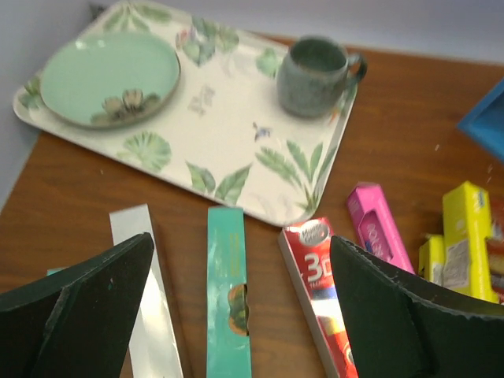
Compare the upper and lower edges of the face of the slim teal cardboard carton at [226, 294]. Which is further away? The upper edge.
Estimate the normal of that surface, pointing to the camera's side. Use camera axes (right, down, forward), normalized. [0.04, -0.46, -0.89]
